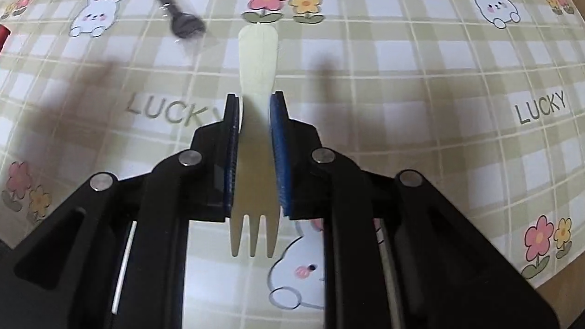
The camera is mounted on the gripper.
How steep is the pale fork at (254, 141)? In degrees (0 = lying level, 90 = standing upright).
11°
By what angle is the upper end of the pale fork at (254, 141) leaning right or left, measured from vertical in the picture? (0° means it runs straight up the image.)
2° right
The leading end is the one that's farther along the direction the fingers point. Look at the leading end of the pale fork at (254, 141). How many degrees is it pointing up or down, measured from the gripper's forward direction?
46° up
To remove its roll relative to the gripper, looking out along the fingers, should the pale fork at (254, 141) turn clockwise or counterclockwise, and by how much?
Turn it 2° counterclockwise
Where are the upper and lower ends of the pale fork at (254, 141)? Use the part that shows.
(258, 23) and (251, 257)
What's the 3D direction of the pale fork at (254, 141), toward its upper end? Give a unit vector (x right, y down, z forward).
[-0.01, -1.00, 0.05]
